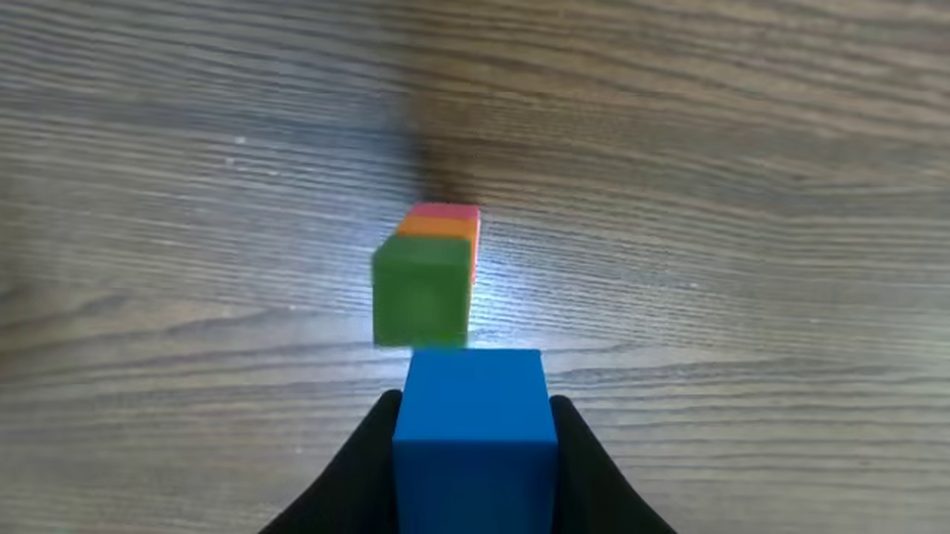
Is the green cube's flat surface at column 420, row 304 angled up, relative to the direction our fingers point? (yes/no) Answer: Yes.
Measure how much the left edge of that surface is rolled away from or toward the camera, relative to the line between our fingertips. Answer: Away by 2 degrees.
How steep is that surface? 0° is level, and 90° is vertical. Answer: 4 degrees.
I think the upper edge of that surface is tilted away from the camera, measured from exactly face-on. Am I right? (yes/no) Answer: No.
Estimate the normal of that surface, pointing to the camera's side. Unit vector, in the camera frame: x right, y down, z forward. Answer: [-0.05, 0.24, -0.97]
